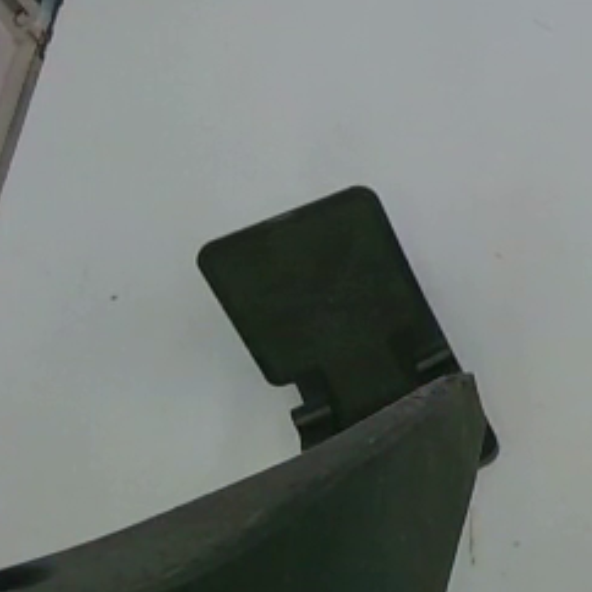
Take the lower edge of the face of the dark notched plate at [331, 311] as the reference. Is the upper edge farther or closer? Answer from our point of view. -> Closer
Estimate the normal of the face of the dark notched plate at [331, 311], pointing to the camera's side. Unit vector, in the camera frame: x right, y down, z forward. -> x=0.08, y=0.45, z=-0.89
